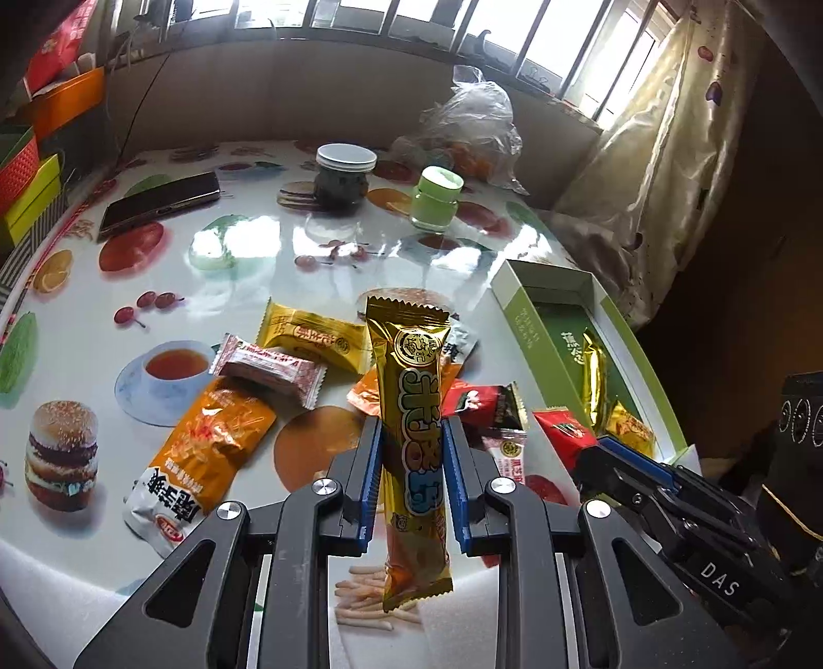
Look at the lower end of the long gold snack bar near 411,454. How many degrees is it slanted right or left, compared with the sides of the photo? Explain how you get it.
Ends: lower 420,610; upper 403,295
Result: 3 degrees right

